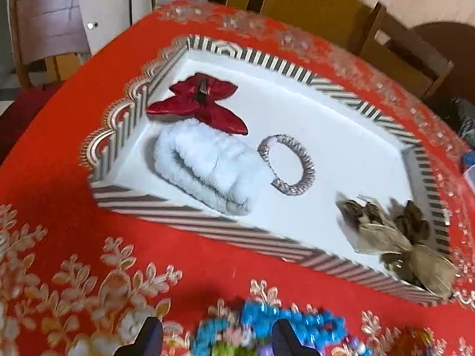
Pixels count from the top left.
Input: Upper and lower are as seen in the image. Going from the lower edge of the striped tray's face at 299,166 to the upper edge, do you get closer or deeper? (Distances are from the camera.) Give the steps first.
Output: Normal (right, down, forward): [0.28, -0.56, -0.78]
Result: deeper
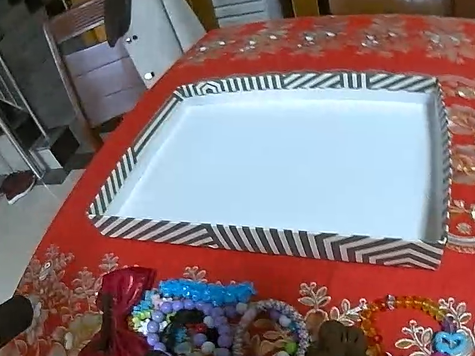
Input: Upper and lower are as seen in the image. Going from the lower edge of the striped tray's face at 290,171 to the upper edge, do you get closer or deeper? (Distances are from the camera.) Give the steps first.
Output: Normal (right, down, forward): [-0.29, -0.70, -0.65]
Result: deeper
